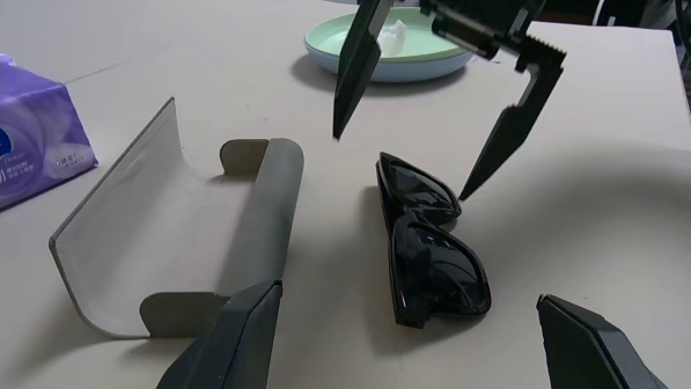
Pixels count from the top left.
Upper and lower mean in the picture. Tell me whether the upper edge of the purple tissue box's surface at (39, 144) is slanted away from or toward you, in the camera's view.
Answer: Toward
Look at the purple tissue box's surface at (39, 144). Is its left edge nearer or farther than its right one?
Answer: Nearer
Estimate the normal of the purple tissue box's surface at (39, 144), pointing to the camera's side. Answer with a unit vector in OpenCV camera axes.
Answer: [0.83, 0.26, -0.49]
